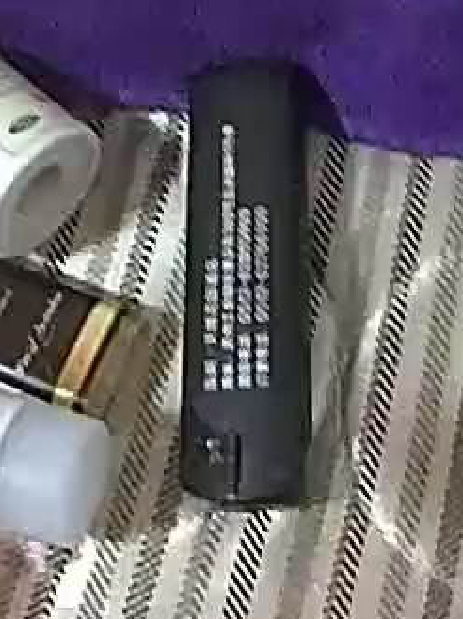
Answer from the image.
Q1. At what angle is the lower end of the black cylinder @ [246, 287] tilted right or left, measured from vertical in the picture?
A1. 1 deg right

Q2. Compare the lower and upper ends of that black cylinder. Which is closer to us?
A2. Lower

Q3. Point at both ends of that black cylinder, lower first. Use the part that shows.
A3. [249, 508] and [242, 64]

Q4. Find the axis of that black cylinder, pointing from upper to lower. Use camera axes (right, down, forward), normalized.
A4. x=0.01, y=0.96, z=-0.27

